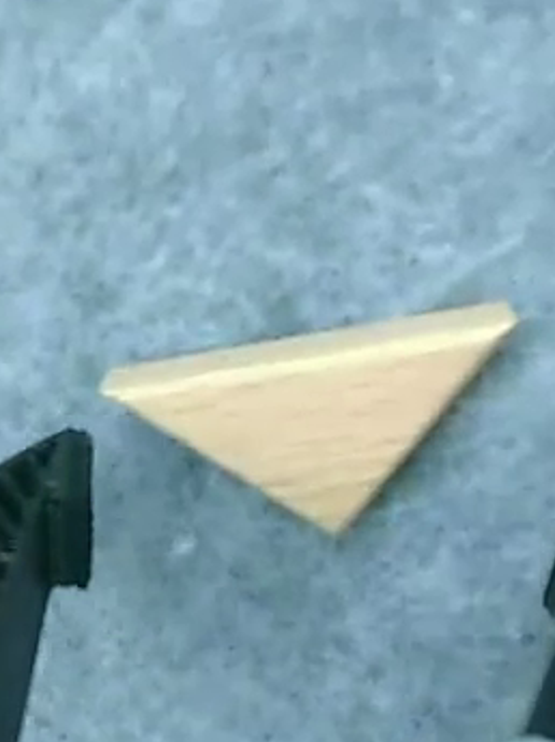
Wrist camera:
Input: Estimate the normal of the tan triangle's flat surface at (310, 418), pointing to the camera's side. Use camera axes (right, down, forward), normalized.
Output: [-0.01, 0.33, -0.94]
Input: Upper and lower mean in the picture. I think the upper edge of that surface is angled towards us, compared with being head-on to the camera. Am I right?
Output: yes
